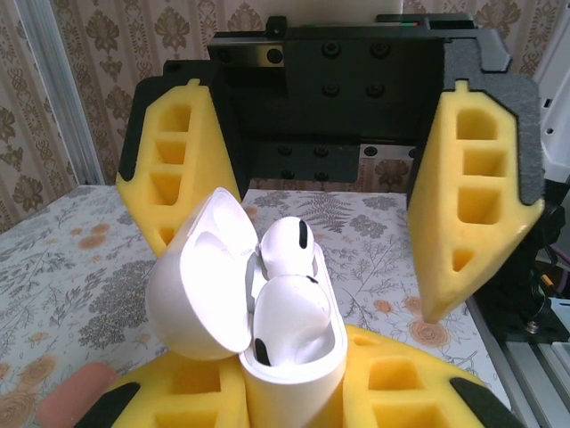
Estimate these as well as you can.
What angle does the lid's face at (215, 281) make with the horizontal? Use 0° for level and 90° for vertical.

57°

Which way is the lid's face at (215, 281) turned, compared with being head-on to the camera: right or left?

Right

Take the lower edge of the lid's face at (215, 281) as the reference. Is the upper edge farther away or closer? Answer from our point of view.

Farther away

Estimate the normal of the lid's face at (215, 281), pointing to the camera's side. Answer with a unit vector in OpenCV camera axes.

(0.81, -0.57, -0.16)

